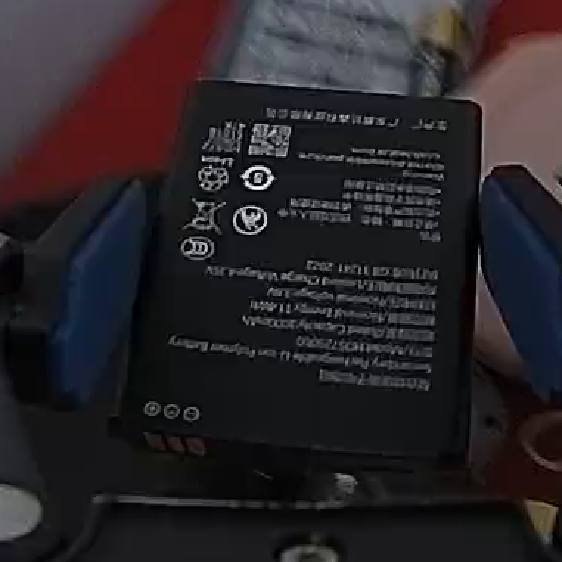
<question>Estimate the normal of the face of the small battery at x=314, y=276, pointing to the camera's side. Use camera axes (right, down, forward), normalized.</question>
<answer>(-0.12, -0.39, -0.91)</answer>
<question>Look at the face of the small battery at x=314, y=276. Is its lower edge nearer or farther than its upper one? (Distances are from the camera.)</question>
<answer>Nearer</answer>
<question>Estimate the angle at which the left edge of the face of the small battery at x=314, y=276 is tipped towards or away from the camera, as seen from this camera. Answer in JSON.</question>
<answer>{"direction": "away", "degrees": 6}</answer>
